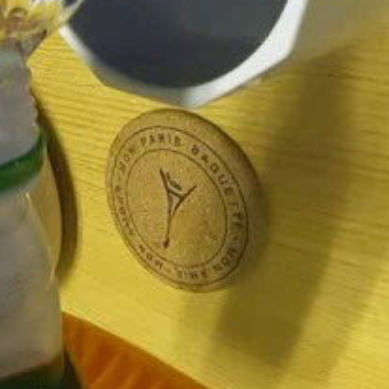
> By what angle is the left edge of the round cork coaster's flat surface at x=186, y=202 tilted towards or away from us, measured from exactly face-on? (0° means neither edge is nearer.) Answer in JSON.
{"direction": "away", "degrees": 44}
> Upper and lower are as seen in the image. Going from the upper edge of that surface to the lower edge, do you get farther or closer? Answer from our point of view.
farther
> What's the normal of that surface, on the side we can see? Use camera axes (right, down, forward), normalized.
[-0.65, 0.31, -0.69]
